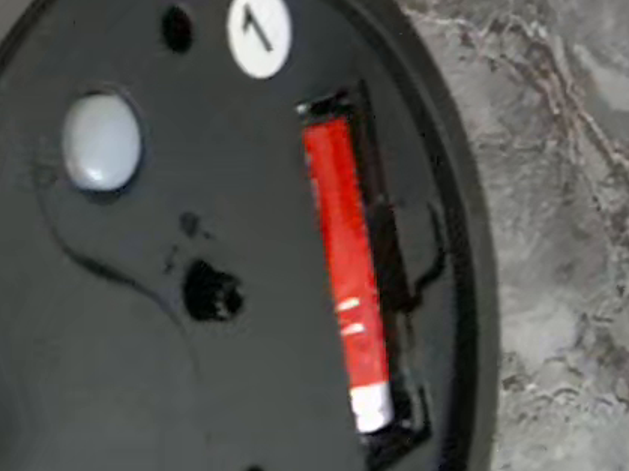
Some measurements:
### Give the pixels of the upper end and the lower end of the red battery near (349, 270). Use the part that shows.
(323, 118) and (378, 432)

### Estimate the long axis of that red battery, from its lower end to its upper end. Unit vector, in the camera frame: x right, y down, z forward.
(-0.14, -0.96, -0.23)

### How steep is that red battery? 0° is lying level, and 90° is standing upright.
1 degree

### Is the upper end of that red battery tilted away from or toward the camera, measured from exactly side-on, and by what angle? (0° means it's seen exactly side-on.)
toward the camera by 16 degrees

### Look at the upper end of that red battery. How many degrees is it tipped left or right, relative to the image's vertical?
left by 10 degrees

